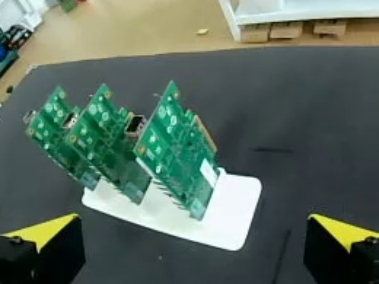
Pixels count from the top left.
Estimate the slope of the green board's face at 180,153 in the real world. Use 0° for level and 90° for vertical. 89°.
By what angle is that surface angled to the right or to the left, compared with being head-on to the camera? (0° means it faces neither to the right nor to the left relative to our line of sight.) 57° to the right.
